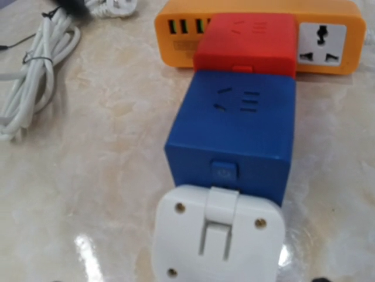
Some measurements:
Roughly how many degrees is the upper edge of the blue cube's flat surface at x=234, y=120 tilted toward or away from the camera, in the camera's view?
Away by 44 deg
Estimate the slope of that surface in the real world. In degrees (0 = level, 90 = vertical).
7 deg
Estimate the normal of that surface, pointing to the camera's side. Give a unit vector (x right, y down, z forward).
x=-0.13, y=-0.65, z=-0.75
